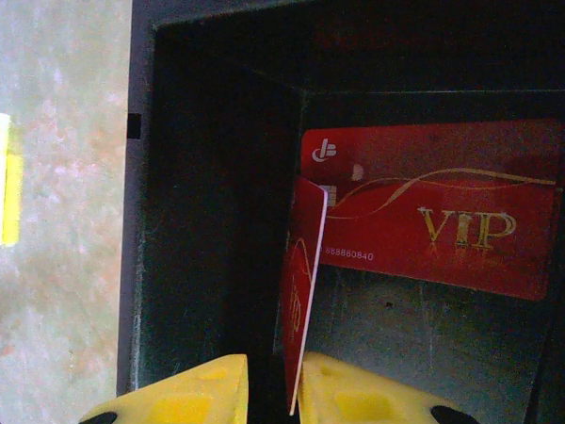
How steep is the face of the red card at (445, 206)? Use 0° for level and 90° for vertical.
1 degree
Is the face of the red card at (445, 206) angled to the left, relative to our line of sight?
Yes
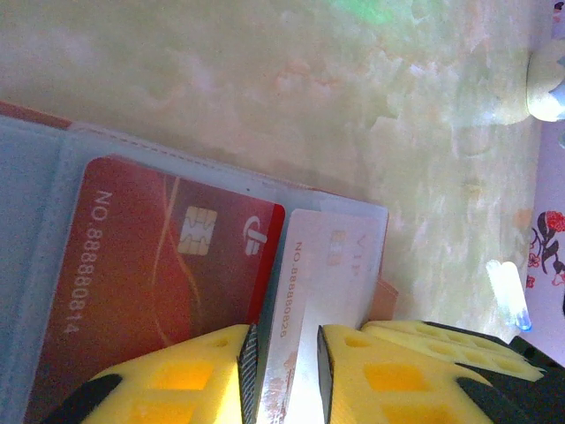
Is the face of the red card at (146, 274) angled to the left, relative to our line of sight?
No
